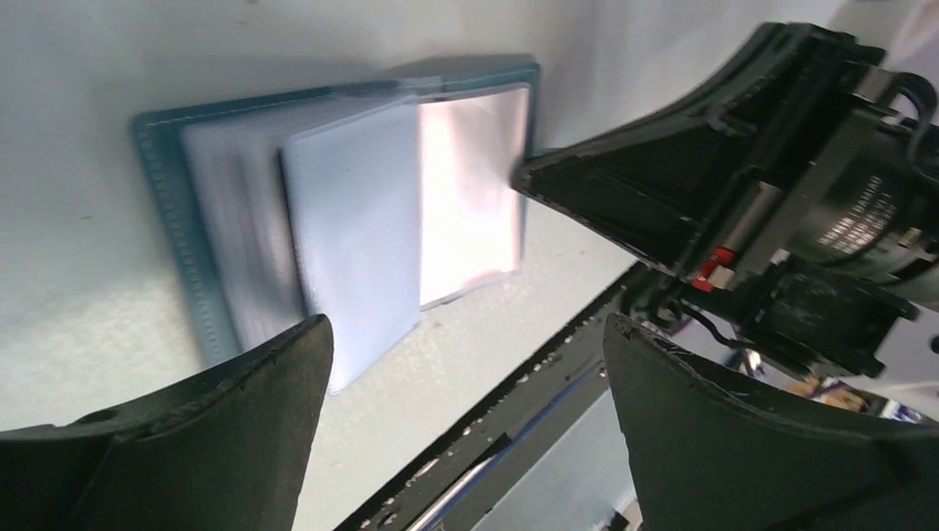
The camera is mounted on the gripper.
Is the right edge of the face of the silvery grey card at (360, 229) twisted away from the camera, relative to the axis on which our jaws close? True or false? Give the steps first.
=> Normal (right, down, forward): [0.83, 0.31, -0.47]
Line between the fingertips: [1.00, -0.01, -0.01]
Result: true
